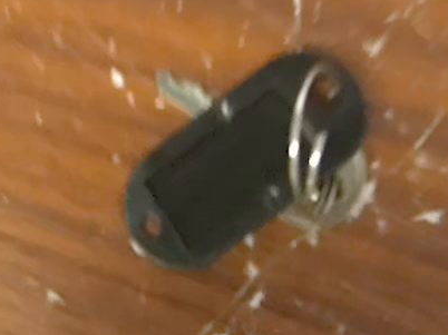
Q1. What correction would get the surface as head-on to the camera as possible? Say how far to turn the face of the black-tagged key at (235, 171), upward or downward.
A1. Turn it 6° down.

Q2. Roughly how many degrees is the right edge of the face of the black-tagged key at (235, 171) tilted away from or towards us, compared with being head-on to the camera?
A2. 5° towards.

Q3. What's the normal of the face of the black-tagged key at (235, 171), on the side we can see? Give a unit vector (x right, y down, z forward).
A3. (-0.09, -0.11, -0.99)

